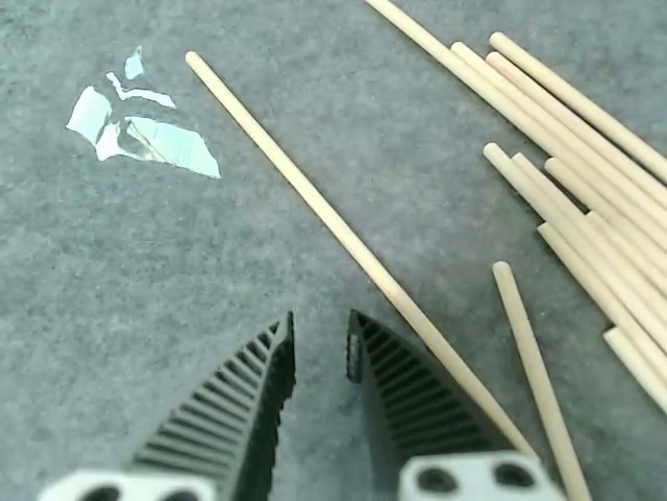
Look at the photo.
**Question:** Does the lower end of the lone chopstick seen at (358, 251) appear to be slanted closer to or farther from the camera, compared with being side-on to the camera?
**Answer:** Closer.

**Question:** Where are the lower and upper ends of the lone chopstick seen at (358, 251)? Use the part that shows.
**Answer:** (535, 458) and (188, 52)

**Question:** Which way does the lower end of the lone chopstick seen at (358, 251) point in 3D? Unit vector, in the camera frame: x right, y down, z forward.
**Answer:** [0.62, 0.74, -0.28]

